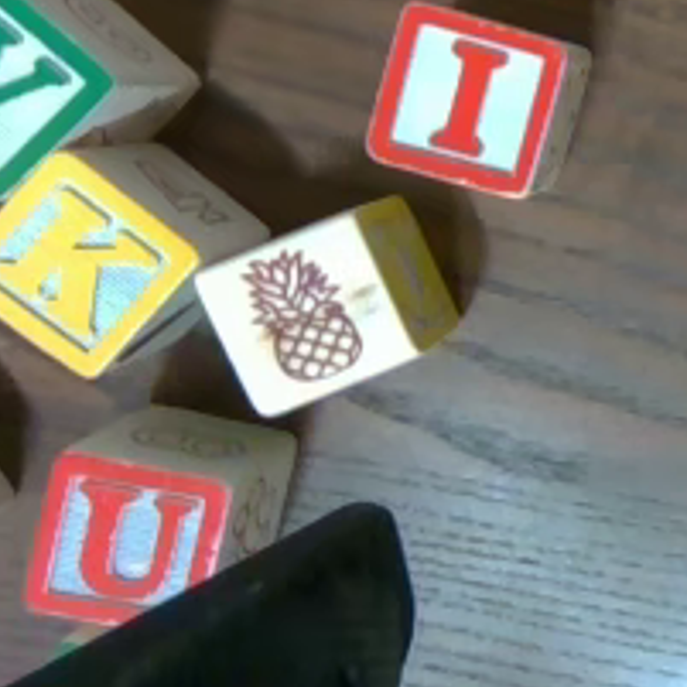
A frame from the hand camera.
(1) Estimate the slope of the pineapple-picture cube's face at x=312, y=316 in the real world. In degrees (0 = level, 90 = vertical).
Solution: 0 degrees.
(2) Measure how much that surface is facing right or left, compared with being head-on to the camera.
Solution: Left by 21 degrees.
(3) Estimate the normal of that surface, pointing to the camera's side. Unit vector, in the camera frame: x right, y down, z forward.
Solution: [-0.33, 0.22, -0.92]
